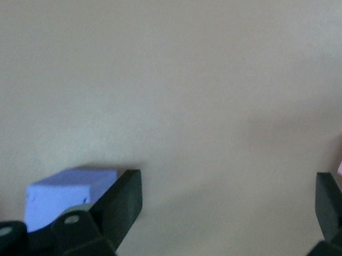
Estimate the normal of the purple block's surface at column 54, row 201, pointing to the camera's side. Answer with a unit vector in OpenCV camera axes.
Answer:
x=-0.24, y=0.08, z=-0.97
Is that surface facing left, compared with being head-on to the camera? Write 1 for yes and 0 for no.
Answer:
1
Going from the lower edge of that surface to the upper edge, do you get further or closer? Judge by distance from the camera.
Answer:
closer
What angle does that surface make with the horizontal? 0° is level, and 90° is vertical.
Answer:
1°
